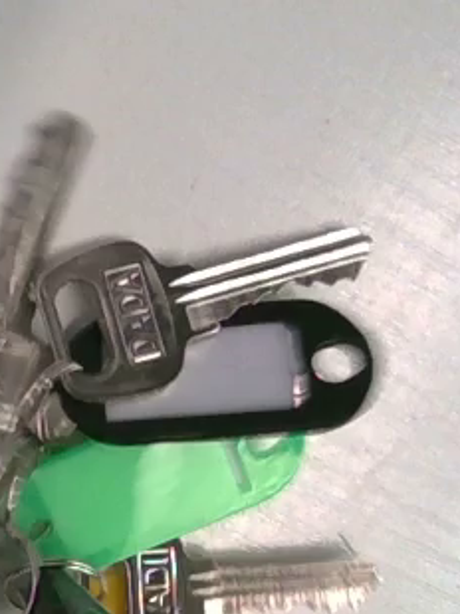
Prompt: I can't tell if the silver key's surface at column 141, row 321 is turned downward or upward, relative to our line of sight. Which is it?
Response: up

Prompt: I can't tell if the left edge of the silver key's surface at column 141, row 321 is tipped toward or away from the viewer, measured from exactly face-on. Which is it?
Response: toward

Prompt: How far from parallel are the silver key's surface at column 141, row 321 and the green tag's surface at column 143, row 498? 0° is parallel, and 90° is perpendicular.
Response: 17 deg

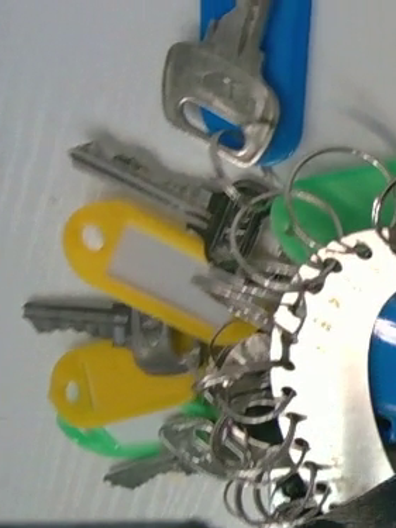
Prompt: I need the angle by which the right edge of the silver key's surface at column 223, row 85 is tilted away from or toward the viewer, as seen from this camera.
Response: 36 deg toward

